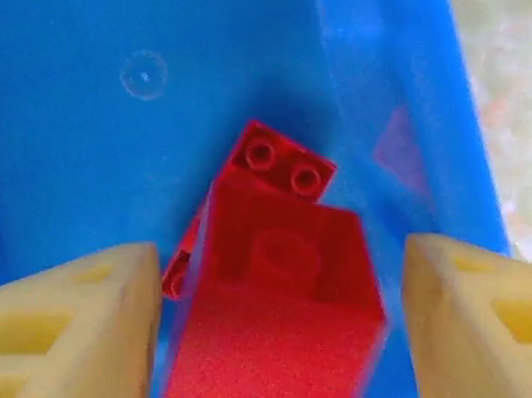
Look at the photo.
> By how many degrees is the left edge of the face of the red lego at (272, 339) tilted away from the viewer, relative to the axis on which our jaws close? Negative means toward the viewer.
1
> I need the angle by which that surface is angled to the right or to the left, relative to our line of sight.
Left by 2 deg.
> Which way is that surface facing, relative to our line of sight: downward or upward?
Down.
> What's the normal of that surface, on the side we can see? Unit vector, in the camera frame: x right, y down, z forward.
x=-0.04, y=0.48, z=-0.88
